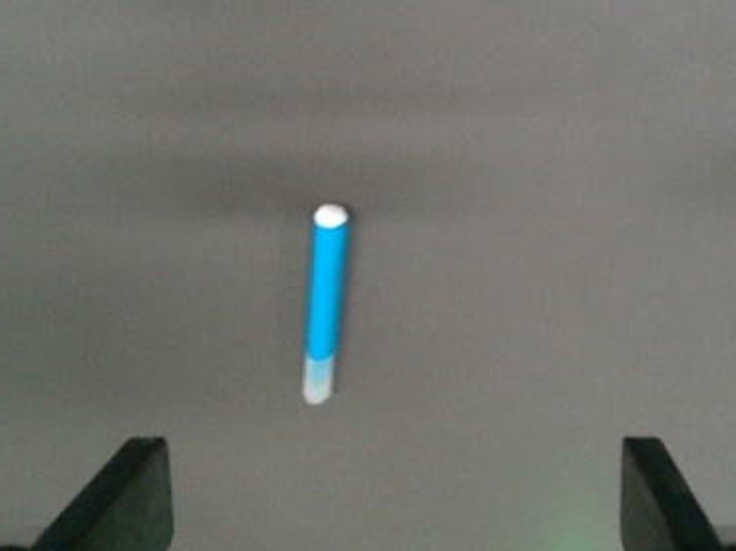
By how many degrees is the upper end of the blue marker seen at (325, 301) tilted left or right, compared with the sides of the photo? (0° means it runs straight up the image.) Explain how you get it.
Ends: upper (332, 203); lower (318, 403)
Result: 4° right
